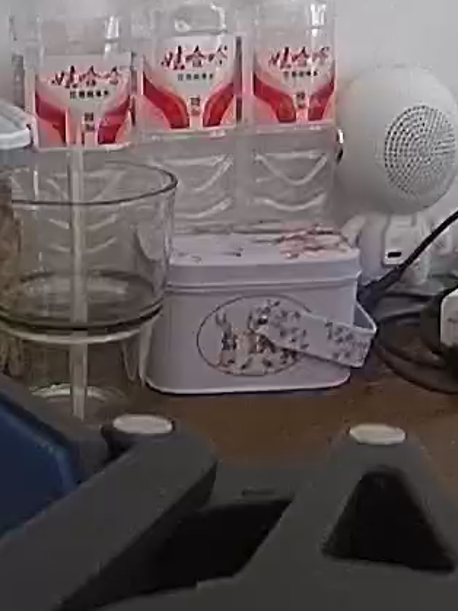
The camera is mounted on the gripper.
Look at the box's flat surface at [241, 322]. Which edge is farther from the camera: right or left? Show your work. Normal (right, down, forward): x=0.22, y=0.25, z=-0.94
Result: The right edge.
